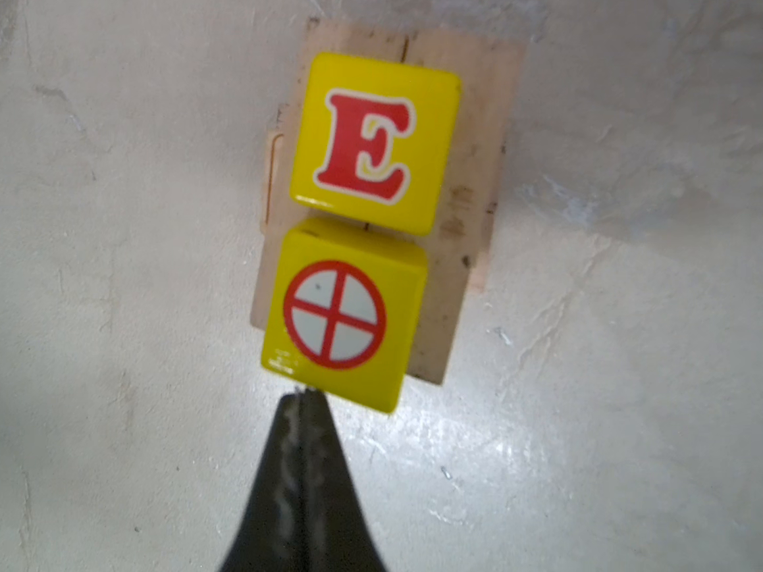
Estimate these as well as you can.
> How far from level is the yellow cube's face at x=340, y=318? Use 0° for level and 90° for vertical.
2°.
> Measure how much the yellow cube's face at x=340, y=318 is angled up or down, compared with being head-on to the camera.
Down by 20°.
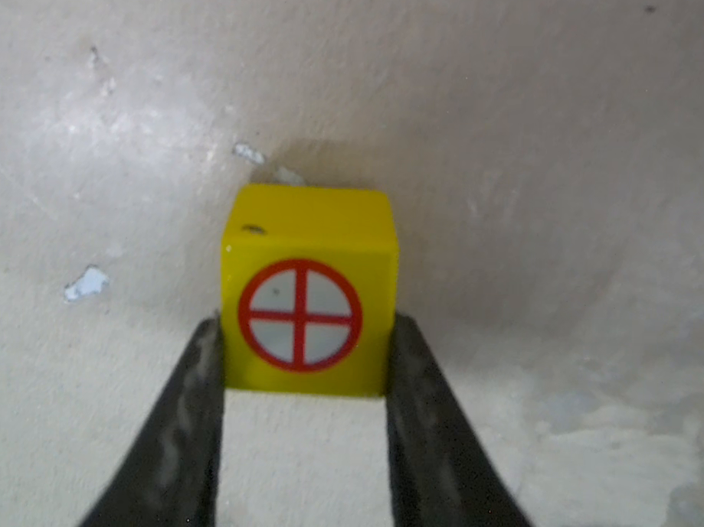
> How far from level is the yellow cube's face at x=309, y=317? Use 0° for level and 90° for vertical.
5°.
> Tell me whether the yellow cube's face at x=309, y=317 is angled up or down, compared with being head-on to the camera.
Down.
